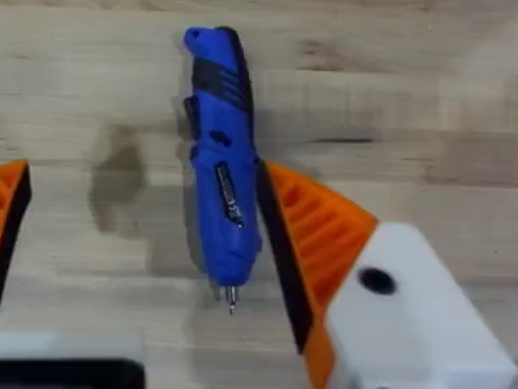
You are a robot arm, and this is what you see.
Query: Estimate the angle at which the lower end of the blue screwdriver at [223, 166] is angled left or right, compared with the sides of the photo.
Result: right by 4 degrees
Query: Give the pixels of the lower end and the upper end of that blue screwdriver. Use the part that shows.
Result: [232, 313] and [215, 25]
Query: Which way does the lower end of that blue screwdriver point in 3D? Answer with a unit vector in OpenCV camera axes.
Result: [0.05, 1.00, 0.04]
